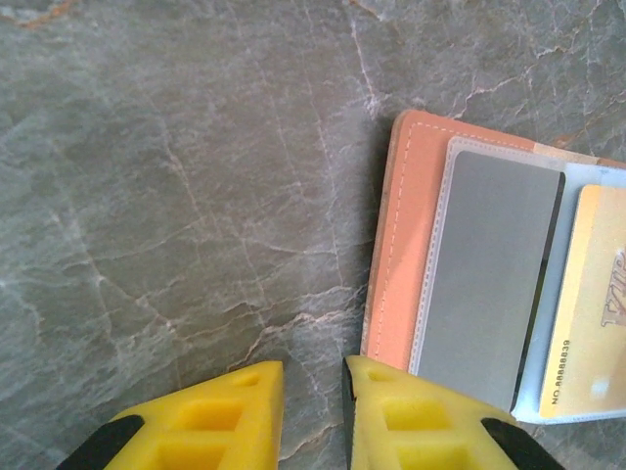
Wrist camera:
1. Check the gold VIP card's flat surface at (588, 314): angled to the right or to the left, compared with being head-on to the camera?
Right.
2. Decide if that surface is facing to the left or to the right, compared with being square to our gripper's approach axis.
Right.
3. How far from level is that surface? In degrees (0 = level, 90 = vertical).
12 deg.
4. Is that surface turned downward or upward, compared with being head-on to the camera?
Down.
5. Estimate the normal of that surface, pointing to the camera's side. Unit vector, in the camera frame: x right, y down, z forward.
(0.30, 0.16, -0.94)
